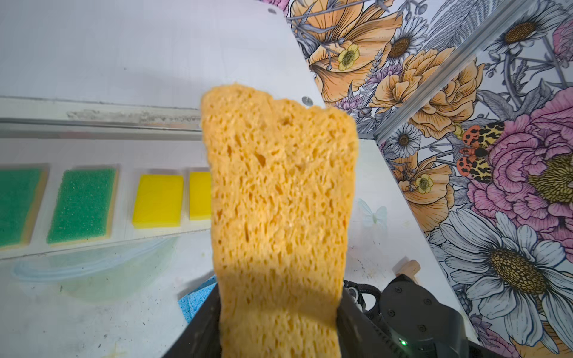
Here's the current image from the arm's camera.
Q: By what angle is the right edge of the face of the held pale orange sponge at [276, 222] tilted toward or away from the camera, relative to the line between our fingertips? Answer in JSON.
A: {"direction": "away", "degrees": 8}
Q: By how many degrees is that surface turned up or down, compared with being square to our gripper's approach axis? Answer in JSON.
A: {"direction": "up", "degrees": 23}
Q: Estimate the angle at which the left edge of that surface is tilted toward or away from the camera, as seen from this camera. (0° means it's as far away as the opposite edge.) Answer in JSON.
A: {"direction": "toward", "degrees": 8}
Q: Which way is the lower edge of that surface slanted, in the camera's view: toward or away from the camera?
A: Away
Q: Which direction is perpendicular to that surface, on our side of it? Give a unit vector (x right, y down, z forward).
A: x=0.18, y=0.09, z=-0.98
